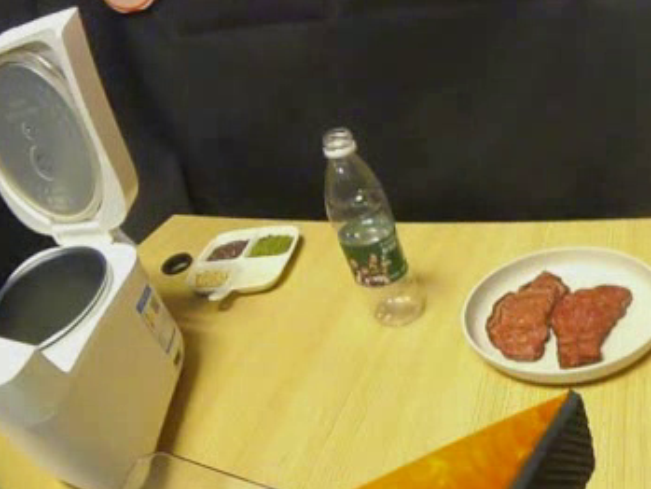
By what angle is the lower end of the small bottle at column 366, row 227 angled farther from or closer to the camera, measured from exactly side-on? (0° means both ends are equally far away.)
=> Farther from the camera by 20°
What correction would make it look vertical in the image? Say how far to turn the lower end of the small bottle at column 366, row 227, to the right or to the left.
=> Turn it to the left by 20°
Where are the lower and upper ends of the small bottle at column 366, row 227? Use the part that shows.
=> column 405, row 323 and column 335, row 128
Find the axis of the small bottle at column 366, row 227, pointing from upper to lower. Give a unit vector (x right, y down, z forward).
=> [0.31, 0.89, 0.34]
